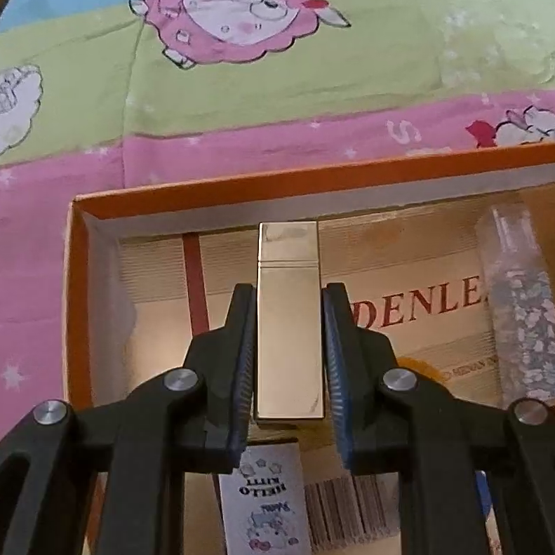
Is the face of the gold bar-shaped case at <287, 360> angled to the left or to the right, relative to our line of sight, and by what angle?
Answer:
right by 5 degrees
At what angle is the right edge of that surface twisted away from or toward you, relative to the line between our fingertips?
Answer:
away by 5 degrees
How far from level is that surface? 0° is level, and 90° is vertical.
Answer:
5 degrees
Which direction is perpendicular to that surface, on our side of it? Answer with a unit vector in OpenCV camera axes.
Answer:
(0.06, -0.30, -0.95)
